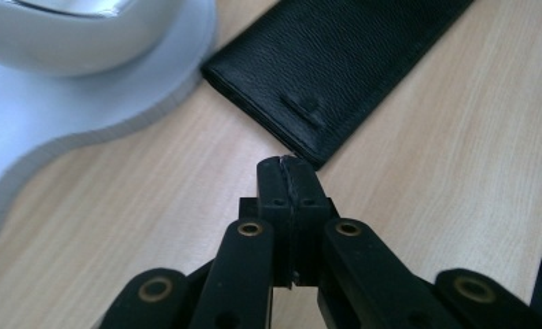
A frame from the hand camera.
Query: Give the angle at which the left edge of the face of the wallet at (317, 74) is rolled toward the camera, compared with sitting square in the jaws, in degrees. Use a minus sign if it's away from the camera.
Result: 0
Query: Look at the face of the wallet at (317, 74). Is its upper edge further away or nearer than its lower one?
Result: Further away.
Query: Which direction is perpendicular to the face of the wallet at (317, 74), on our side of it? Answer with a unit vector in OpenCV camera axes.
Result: (0.07, -0.32, -0.94)
